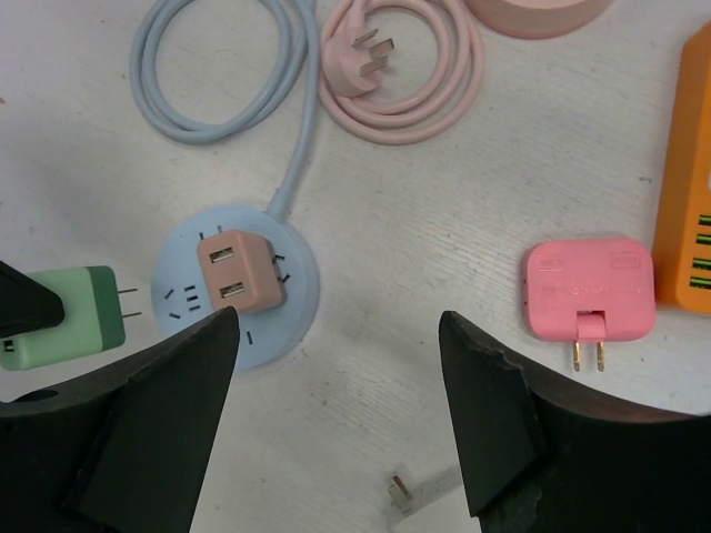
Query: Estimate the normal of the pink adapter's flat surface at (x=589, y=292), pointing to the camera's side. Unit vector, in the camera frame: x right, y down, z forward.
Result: [-0.19, -0.05, -0.98]
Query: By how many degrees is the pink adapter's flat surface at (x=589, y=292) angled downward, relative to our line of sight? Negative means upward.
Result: 0
